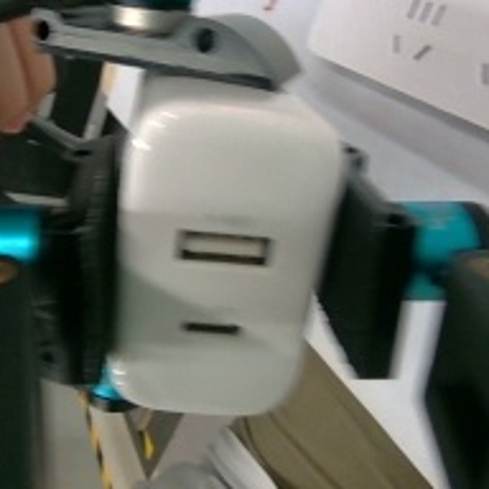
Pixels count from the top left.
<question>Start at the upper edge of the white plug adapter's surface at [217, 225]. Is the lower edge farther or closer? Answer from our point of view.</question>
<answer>farther</answer>
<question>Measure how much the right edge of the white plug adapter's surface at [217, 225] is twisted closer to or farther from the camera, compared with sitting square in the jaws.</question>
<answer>closer to the camera by 7 deg</answer>
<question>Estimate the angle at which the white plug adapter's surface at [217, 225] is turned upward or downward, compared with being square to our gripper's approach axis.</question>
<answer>downward by 2 deg</answer>
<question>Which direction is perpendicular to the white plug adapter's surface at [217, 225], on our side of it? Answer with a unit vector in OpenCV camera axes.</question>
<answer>[0.03, 0.44, -0.90]</answer>
